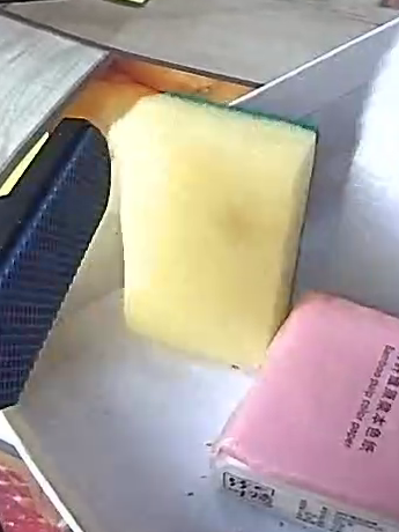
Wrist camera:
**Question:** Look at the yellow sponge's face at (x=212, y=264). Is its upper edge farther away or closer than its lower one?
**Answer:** Closer.

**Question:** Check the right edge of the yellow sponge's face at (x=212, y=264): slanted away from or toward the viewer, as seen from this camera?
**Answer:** Toward the viewer.

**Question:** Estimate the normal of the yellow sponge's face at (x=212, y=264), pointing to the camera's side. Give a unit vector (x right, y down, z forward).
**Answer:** x=-0.37, y=0.58, z=-0.73

